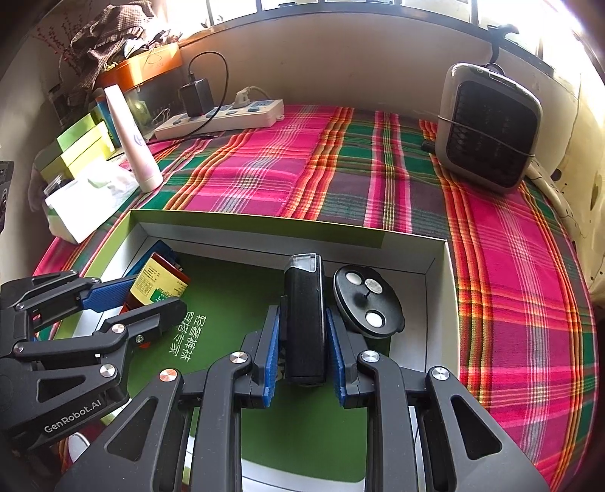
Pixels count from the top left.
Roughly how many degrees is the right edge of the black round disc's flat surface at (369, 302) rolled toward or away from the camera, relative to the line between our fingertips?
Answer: Away by 18°
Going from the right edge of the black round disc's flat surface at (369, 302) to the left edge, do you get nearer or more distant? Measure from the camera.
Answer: Nearer
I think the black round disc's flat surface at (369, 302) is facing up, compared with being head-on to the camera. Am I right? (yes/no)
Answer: Yes
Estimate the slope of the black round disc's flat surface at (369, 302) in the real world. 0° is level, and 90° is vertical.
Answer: 24°
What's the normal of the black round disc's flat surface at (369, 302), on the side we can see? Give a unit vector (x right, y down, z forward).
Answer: (0.32, -0.70, -0.64)
